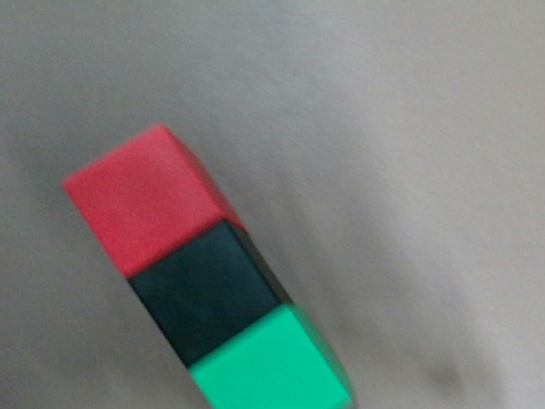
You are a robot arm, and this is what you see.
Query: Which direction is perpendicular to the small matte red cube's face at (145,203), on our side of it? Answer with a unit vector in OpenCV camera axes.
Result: (-0.15, -0.22, -0.96)
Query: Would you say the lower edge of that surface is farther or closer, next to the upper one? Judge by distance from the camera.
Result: Closer.
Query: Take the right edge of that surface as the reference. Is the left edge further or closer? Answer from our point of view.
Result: Further.
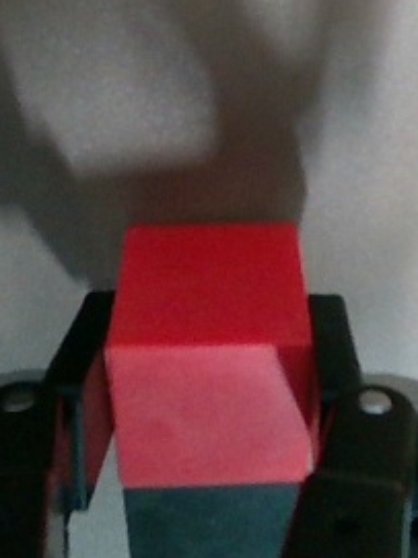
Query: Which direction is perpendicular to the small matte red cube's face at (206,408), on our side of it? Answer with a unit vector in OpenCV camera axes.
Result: (-0.03, 0.58, -0.81)
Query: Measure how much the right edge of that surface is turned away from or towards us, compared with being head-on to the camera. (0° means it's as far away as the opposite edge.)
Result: Towards us by 3 deg.
